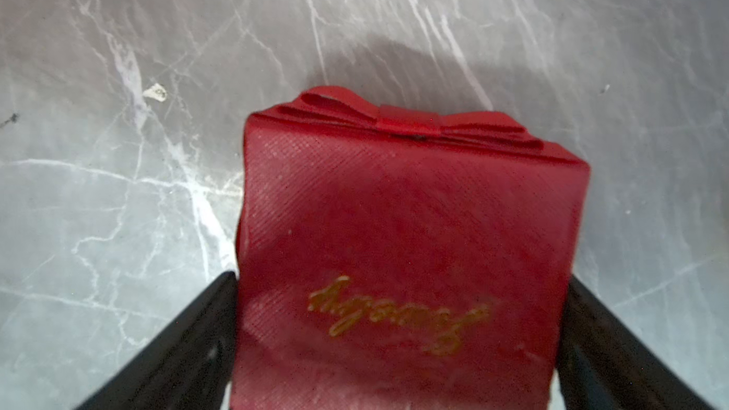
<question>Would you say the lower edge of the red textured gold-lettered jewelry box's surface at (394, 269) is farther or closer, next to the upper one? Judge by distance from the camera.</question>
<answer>farther</answer>
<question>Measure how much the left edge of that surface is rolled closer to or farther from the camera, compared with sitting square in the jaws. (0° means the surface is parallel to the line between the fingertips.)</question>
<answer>farther from the camera by 2 degrees</answer>
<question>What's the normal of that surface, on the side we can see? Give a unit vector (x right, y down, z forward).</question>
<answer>[-0.12, 0.36, -0.92]</answer>
